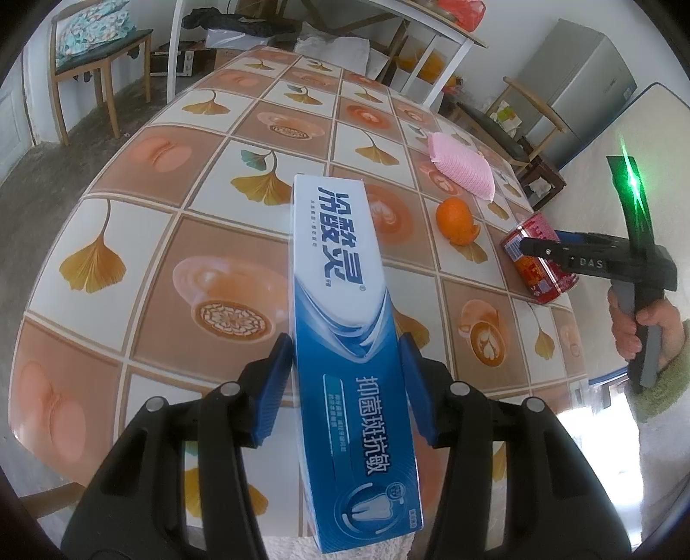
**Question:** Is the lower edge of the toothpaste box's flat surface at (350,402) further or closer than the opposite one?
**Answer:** closer

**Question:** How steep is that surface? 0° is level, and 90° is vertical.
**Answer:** 8°

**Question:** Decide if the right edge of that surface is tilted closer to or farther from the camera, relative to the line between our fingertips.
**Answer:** farther

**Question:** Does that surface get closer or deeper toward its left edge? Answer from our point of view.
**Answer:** closer

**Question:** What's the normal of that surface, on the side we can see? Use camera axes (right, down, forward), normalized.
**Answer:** [0.23, -0.55, -0.80]

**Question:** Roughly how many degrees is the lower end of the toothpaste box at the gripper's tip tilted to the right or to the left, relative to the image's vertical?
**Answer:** 6° right

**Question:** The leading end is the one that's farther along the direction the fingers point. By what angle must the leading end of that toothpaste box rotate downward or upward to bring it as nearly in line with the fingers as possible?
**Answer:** turn it 41° down

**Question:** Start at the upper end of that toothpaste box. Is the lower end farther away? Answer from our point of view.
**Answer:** nope

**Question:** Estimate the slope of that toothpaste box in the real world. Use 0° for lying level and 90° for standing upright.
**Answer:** 3°

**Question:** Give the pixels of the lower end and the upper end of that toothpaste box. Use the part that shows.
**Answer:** (370,549) and (328,171)

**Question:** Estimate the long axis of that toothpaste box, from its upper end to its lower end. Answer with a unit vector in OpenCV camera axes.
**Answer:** [0.10, 0.84, -0.53]

